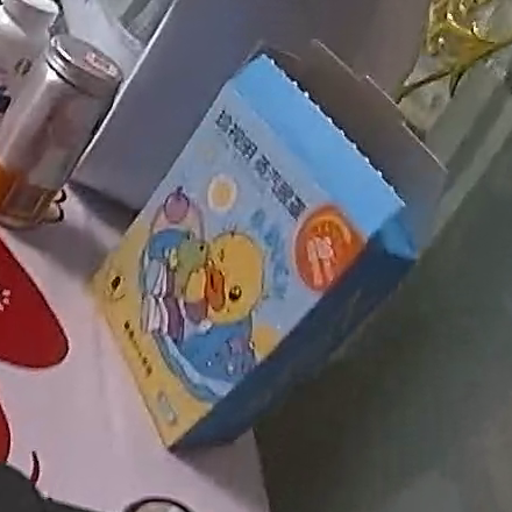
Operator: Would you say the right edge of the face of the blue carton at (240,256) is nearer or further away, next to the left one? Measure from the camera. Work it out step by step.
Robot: Normal (right, down, forward): (-0.56, -0.08, -0.82)
Result: Nearer.
